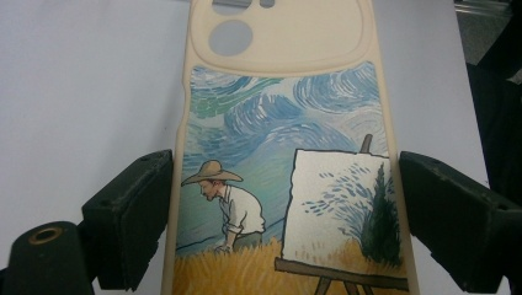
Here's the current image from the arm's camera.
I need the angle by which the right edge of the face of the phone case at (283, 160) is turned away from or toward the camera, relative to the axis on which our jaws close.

away by 1°

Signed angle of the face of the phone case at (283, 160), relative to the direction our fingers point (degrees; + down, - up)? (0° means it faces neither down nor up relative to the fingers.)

-37

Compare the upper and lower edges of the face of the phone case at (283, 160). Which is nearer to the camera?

lower

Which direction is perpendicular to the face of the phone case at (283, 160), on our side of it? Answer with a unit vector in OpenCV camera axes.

x=0.01, y=-0.33, z=-0.94

